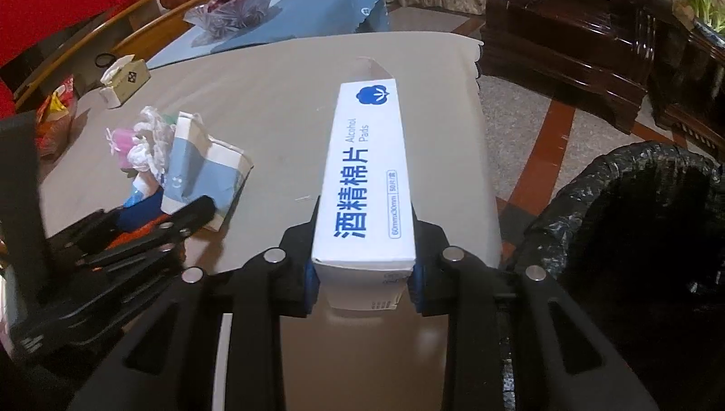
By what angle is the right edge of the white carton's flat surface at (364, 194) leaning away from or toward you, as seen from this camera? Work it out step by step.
Normal (right, down, forward): (-0.15, -0.58, -0.80)
Result: Toward me by 10°.
